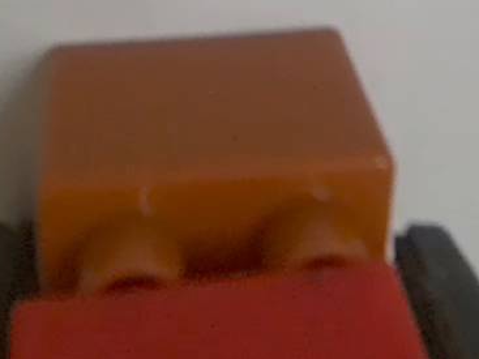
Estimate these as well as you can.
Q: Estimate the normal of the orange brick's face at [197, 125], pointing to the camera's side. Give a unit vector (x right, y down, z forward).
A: (0.04, -0.70, -0.71)
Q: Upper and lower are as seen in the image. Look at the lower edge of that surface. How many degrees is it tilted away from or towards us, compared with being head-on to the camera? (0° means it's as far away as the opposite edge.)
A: 47° towards
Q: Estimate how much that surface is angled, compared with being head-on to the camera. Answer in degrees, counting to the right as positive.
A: 2
